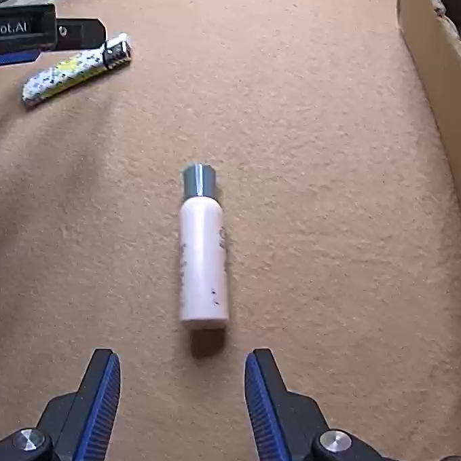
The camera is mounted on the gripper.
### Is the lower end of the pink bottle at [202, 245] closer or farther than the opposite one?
closer

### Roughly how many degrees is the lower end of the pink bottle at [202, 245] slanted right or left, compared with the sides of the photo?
2° right

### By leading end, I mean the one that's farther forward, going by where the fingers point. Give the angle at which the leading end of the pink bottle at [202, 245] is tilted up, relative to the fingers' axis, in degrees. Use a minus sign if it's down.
49

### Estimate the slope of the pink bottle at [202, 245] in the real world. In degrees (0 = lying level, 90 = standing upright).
7°

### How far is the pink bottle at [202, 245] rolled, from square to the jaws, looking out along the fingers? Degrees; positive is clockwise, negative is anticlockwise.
0

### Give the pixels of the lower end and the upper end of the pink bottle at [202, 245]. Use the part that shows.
[204, 328] and [200, 163]

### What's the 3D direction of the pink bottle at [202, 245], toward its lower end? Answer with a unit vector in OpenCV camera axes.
x=0.06, y=0.88, z=-0.48

